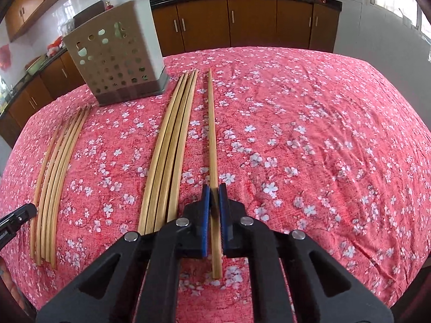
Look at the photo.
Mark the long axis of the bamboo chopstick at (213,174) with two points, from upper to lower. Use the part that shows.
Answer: (210,68) and (217,278)
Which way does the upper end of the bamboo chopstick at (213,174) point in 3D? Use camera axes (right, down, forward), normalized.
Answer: (-0.04, -0.84, 0.54)
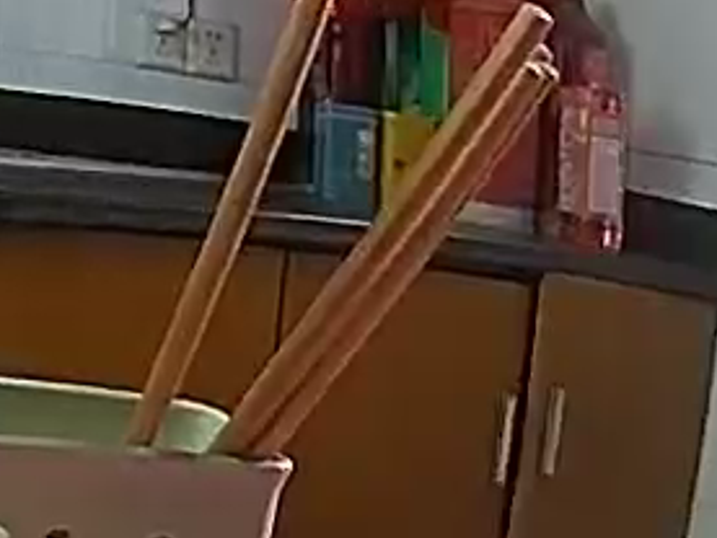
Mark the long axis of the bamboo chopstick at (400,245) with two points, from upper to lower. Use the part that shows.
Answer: (552,25) and (236,462)
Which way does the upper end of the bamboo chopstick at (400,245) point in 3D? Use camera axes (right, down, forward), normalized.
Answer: (0.61, -0.78, -0.15)
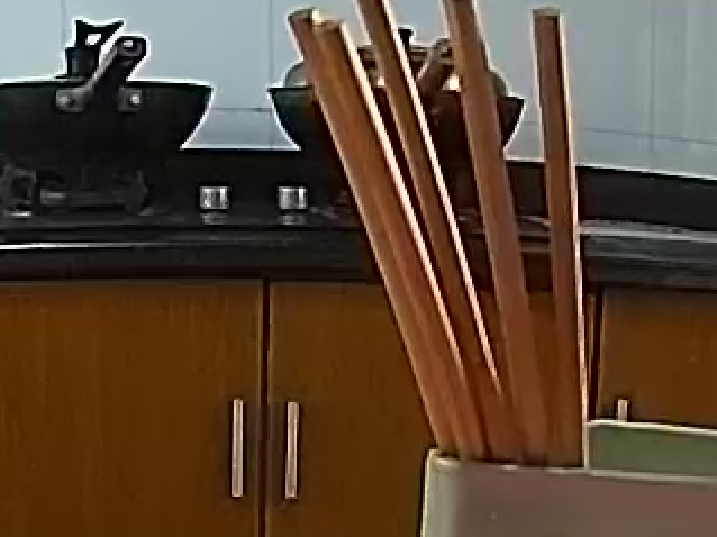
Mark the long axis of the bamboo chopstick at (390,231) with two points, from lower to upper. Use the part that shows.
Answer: (463,458) and (309,8)
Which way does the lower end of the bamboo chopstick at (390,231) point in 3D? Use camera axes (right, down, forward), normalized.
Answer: (0.29, 0.85, 0.43)
